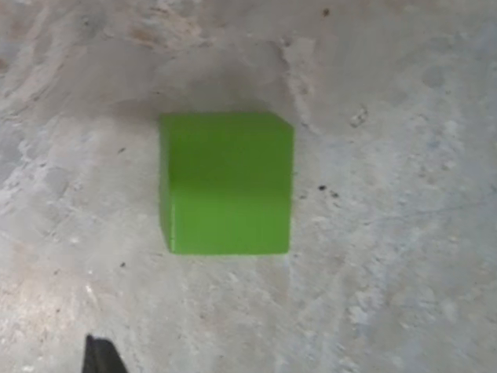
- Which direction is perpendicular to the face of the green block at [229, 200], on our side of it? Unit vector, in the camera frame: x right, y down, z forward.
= [0.29, 0.36, -0.89]
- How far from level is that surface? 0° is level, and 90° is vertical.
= 1 degree
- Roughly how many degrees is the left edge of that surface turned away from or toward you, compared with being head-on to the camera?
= 16 degrees toward
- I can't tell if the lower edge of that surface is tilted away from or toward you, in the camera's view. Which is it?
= away
